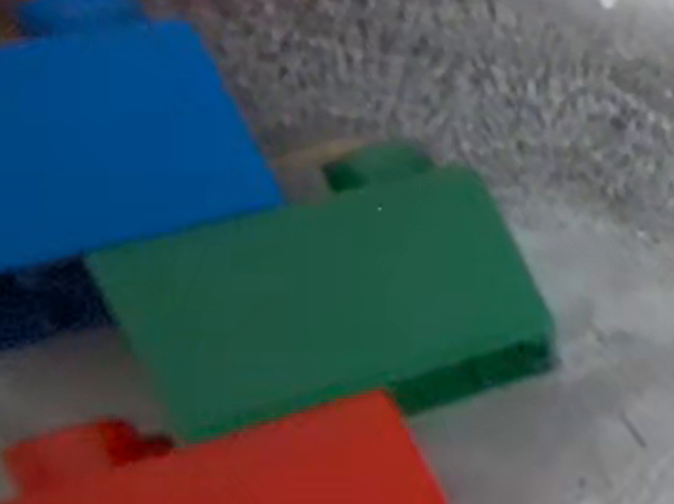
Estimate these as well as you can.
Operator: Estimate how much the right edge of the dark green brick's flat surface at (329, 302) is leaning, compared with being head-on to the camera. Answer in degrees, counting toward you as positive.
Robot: 5
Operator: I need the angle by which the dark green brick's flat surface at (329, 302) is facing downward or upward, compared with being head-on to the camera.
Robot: up by 10°
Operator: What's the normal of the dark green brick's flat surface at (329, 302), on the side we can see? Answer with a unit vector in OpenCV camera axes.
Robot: x=-0.09, y=-0.20, z=-0.98
